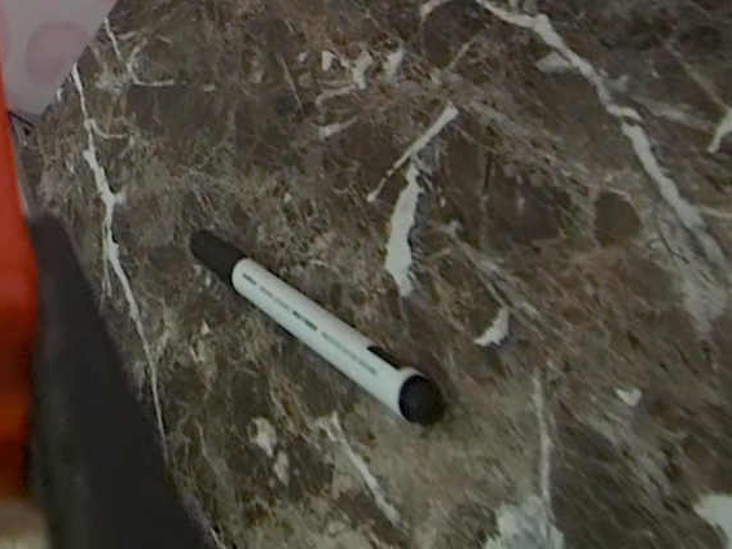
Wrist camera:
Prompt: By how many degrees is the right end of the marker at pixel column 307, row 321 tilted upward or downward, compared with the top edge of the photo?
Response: 37 degrees down

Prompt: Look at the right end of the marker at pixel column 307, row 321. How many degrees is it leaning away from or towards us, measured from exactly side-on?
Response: 47 degrees towards

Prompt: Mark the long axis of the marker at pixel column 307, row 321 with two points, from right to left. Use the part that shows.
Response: column 441, row 420 and column 192, row 236

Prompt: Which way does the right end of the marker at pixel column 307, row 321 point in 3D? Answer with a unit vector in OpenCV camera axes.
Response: (0.64, 0.31, -0.71)

